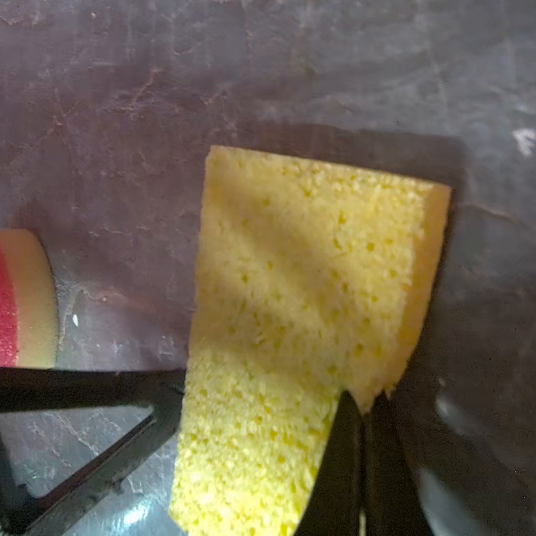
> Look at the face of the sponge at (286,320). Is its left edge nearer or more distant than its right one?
More distant.
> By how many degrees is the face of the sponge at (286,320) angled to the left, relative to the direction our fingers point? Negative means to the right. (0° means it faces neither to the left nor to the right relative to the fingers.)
37
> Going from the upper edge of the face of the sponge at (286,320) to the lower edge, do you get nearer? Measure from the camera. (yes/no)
No.
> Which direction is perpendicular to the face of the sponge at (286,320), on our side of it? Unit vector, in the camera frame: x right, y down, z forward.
x=-0.73, y=0.12, z=-0.68
